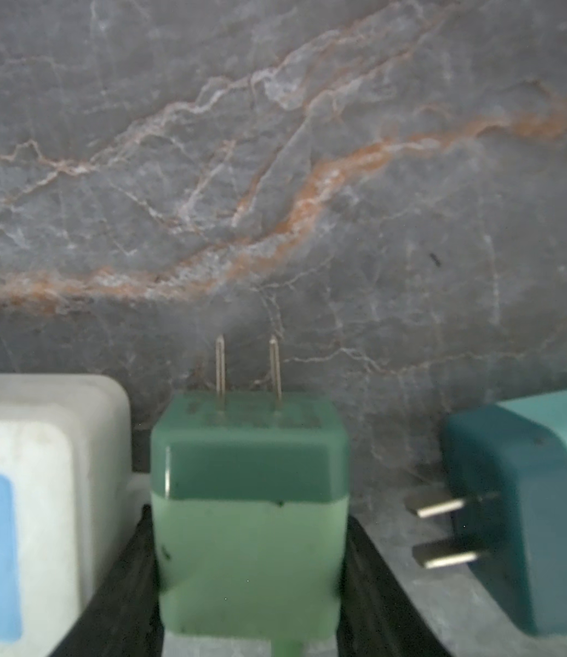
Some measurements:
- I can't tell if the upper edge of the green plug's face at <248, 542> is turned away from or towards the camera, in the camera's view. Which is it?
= Towards.
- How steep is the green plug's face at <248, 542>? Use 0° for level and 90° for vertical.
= 4°.
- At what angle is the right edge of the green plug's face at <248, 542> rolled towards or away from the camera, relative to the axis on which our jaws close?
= Towards by 2°.
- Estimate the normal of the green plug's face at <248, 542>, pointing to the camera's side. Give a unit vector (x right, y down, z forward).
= [0.07, 0.17, -0.98]
